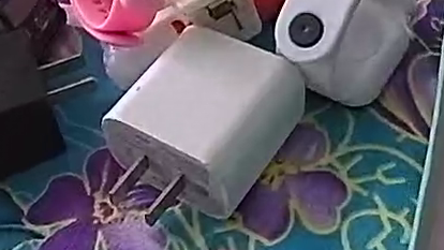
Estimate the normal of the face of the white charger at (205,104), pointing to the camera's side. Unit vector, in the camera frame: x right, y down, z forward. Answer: [-0.08, -0.61, -0.79]
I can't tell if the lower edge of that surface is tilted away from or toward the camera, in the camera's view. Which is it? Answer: toward
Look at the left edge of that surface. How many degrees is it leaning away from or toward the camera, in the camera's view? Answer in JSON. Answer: {"direction": "away", "degrees": 8}
